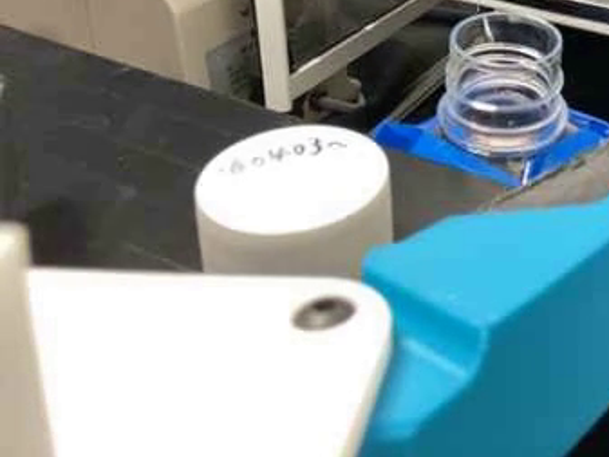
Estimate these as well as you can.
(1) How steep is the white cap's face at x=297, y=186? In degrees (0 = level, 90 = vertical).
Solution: 87°
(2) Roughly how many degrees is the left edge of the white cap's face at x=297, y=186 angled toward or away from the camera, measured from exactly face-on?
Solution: away from the camera by 8°
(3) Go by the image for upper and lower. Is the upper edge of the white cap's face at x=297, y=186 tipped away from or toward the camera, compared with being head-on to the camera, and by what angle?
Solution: away from the camera by 54°
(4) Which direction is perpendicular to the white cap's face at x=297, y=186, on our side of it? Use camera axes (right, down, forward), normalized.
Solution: x=-0.08, y=-0.78, z=-0.62
